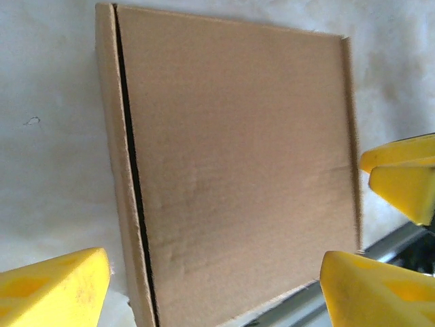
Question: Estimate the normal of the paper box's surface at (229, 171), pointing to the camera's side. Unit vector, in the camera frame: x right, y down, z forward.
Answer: [0.50, 0.00, -0.87]

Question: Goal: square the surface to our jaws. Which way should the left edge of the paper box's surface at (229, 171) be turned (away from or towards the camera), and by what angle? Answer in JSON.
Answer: {"turn": "away", "degrees": 29}

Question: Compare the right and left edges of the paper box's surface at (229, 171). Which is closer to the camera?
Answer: left

